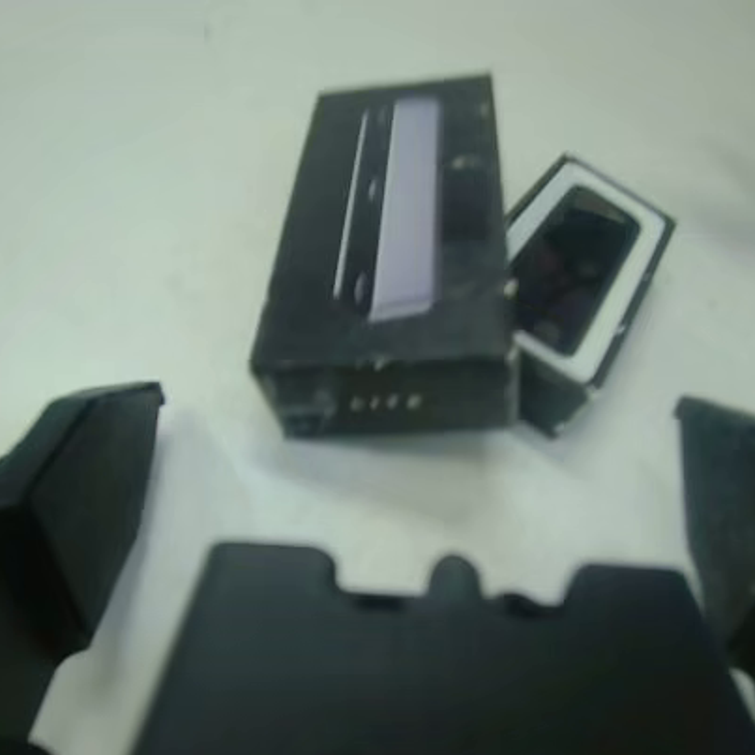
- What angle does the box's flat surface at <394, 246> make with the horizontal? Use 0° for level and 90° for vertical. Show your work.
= Normal (right, down, forward): x=-0.16, y=-0.64, z=-0.75
Up: x=0.24, y=-0.61, z=-0.76
Result: 23 degrees
